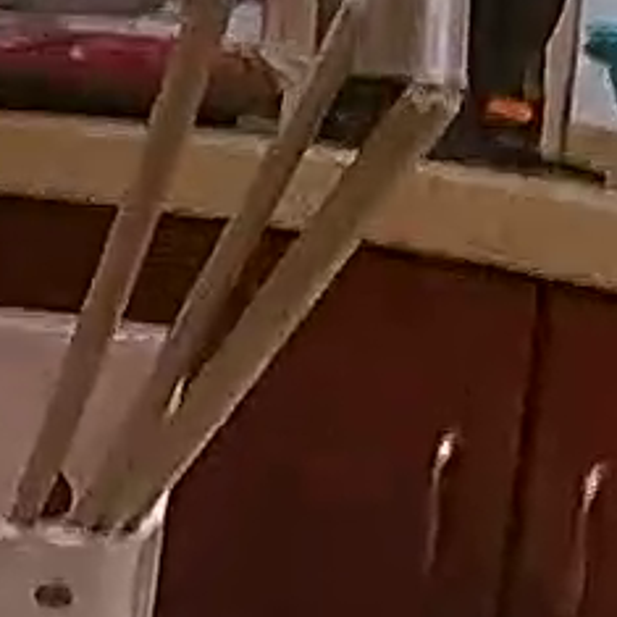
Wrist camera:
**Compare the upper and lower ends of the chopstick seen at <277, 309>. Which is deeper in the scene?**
The lower end

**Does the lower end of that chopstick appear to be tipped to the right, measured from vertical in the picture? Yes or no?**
No

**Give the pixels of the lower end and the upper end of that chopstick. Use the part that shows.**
<106, 539> and <443, 78>

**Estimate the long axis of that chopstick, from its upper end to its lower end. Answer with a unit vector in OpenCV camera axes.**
x=-0.53, y=0.70, z=0.48

